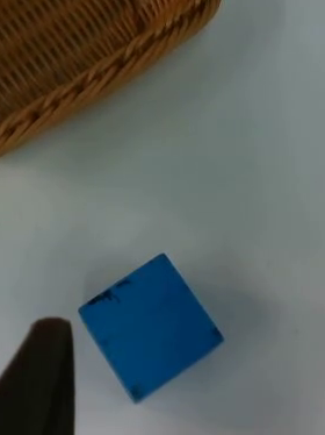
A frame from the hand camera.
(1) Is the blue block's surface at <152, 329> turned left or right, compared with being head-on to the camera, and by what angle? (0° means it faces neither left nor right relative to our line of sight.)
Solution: Right by 2°
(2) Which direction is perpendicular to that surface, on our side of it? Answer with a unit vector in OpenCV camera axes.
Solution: [0.04, -0.27, -0.96]
